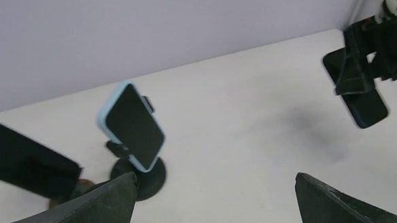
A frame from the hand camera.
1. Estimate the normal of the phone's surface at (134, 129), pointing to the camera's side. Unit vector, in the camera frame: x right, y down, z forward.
[0.90, 0.19, -0.40]
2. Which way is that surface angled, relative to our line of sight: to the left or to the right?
to the right
